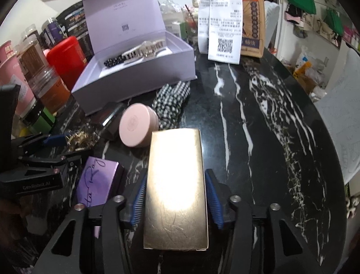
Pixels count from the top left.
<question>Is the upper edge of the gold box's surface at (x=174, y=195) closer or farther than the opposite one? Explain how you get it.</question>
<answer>Normal (right, down, forward): x=-0.12, y=-0.55, z=-0.83
Result: Farther</answer>
